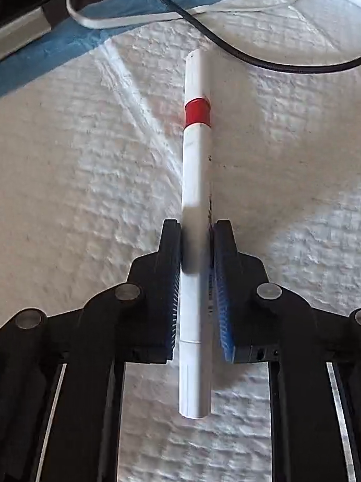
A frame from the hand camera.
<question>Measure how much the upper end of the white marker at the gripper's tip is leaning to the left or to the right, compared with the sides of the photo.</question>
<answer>to the right by 1°</answer>
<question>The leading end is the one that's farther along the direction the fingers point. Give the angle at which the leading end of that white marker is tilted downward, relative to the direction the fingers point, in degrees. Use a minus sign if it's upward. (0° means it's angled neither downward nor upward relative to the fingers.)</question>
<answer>-51</answer>
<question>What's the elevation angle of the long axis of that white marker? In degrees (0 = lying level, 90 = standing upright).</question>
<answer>1°</answer>
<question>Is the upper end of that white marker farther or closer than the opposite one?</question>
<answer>farther</answer>
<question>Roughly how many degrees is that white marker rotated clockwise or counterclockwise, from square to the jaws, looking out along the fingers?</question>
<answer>clockwise by 1°</answer>
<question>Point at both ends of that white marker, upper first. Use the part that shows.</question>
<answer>(x=197, y=49) and (x=193, y=418)</answer>
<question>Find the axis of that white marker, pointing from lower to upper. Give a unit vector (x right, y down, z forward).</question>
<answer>x=0.02, y=-0.99, z=0.14</answer>
